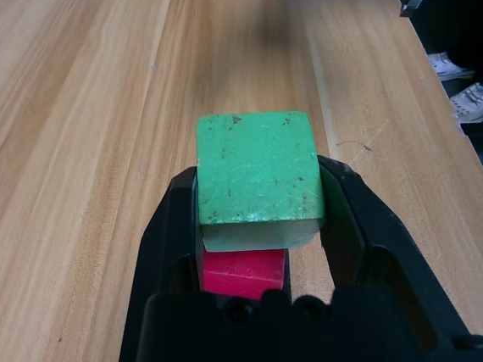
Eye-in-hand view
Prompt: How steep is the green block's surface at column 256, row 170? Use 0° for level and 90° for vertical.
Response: 7°

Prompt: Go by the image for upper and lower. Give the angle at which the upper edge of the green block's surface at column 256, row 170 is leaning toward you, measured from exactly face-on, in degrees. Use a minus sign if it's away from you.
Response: -26

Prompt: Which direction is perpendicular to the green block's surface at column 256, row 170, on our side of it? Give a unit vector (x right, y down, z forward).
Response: [0.02, -0.41, -0.91]

